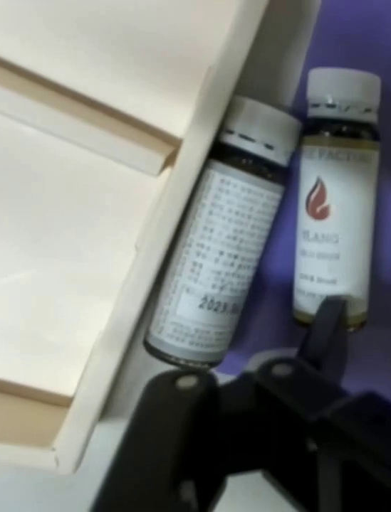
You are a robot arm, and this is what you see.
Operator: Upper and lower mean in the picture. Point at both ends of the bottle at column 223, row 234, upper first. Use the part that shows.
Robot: column 266, row 105 and column 180, row 365
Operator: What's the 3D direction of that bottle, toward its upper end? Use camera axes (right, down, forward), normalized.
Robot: [0.29, -0.94, -0.20]
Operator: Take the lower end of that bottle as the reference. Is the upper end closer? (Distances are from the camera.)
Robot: yes
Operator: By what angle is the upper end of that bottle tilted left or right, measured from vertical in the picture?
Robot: right by 18 degrees
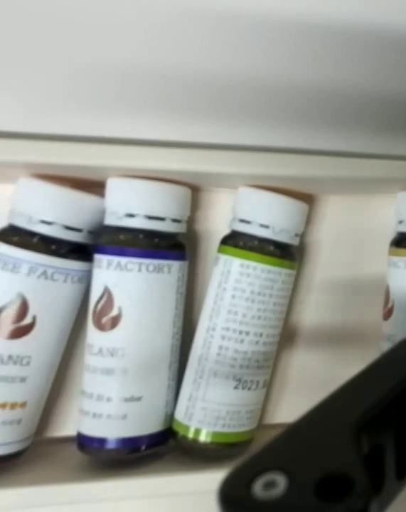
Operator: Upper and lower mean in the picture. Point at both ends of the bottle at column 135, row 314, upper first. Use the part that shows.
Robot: column 154, row 180 and column 115, row 459
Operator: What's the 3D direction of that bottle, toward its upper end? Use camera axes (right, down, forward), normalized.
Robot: [0.12, -0.99, 0.00]
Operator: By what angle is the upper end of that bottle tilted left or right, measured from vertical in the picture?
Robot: right by 8 degrees
